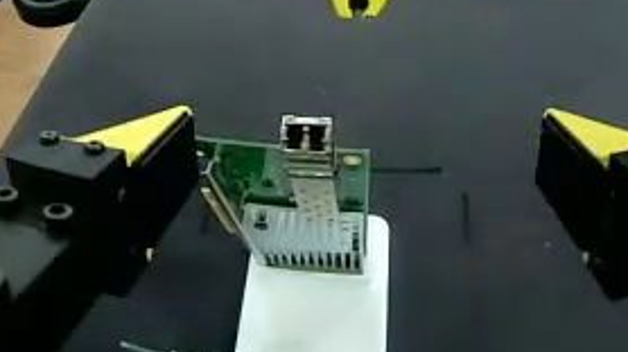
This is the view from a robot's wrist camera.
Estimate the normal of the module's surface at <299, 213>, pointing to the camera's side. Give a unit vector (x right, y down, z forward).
[-0.08, 0.87, -0.49]

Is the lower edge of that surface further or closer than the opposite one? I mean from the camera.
Further.

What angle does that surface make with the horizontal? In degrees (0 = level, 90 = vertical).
87°.

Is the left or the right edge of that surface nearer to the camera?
Right.

